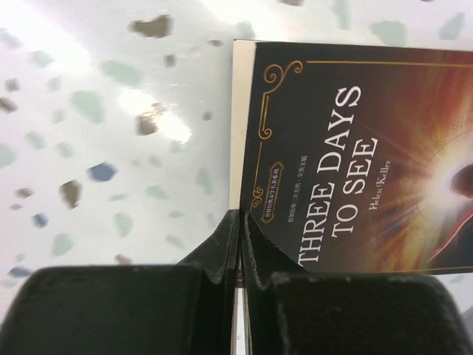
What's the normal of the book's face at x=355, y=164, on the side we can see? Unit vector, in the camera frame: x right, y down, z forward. [0.08, 0.37, -0.93]
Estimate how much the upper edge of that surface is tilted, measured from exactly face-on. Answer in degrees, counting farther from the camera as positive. -22
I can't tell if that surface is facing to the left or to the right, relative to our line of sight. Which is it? right
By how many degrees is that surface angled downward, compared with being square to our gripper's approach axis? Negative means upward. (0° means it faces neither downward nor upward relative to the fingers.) -27
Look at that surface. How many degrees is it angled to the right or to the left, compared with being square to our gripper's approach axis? right by 6°
